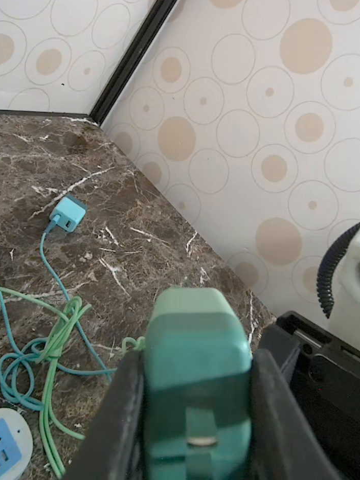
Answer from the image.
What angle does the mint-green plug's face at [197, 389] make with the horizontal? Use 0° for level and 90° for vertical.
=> 58°
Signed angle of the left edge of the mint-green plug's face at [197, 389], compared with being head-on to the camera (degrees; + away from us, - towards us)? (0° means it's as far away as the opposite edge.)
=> -3
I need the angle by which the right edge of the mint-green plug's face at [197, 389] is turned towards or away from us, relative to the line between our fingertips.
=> Away from us by 1°
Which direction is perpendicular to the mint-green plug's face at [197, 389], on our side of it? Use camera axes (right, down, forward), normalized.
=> x=-0.01, y=-0.05, z=-1.00
